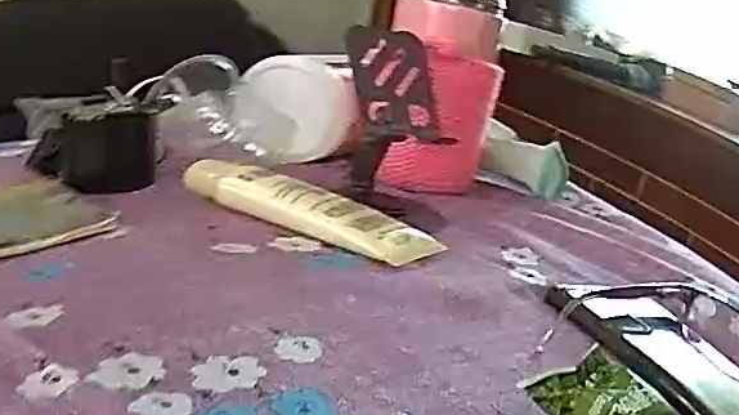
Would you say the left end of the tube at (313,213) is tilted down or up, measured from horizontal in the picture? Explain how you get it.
Ends: left (183,173); right (438,263)
Result: up

